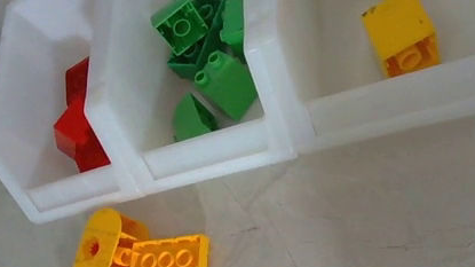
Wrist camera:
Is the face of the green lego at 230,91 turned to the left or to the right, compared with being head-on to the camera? right
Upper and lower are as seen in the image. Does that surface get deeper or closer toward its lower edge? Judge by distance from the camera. deeper
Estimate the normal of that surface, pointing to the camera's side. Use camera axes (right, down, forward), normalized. x=0.38, y=0.23, z=-0.90
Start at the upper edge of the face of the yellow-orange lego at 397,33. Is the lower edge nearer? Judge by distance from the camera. yes
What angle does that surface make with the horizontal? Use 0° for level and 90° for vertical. 1 degree
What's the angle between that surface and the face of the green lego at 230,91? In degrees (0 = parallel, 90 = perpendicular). 67 degrees
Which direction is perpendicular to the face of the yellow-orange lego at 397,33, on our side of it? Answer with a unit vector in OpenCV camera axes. x=-0.48, y=-0.46, z=-0.75
